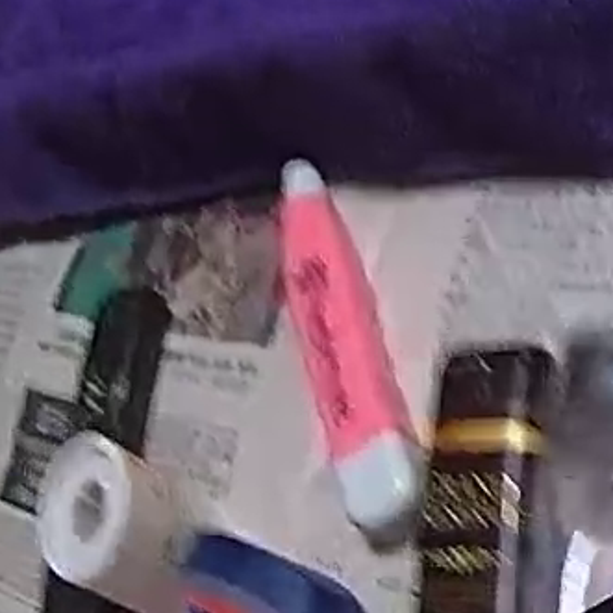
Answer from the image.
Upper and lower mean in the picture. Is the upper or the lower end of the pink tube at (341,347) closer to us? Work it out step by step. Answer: Ends: lower (399,529); upper (296,160)
Axis, upper to lower (right, down, forward): [0.18, 0.74, -0.65]
Result: Lower.
